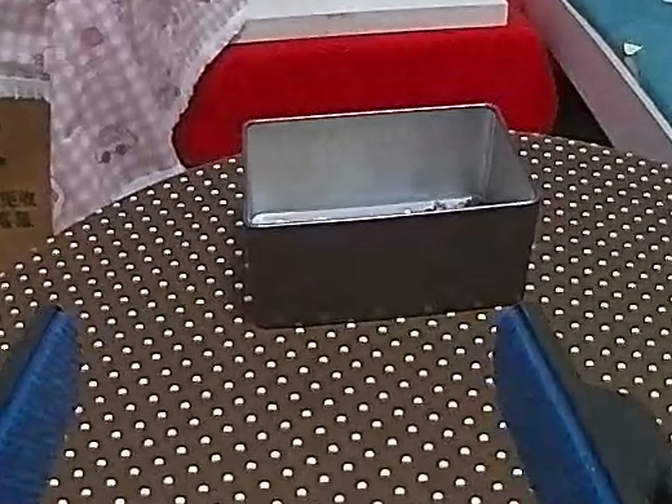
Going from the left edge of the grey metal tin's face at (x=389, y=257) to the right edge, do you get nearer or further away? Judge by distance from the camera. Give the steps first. Normal (right, down, forward): (0.10, 0.65, -0.75)
Result: further away
